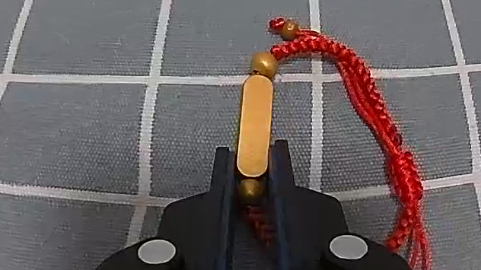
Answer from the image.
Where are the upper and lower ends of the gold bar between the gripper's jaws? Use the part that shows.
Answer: (258, 74) and (250, 177)
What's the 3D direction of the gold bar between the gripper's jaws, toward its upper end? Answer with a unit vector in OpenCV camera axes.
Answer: (0.08, -0.90, 0.44)
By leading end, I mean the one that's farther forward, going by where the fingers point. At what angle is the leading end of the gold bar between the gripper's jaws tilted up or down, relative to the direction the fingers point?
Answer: 38 degrees up.
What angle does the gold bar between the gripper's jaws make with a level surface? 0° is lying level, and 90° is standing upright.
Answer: 4 degrees.
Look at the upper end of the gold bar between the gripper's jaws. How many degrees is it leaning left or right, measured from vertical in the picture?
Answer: 4 degrees right.
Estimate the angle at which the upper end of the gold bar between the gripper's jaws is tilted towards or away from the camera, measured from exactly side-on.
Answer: 28 degrees away.
